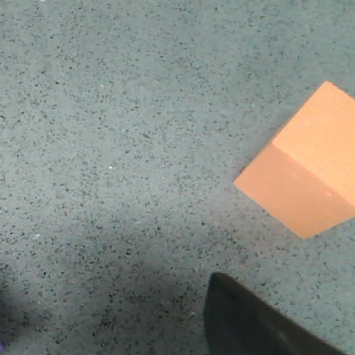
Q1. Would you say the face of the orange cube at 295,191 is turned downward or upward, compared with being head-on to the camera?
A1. down

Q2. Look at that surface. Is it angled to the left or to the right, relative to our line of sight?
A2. left

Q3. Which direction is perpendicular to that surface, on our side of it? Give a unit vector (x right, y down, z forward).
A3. [-0.61, 0.65, -0.44]

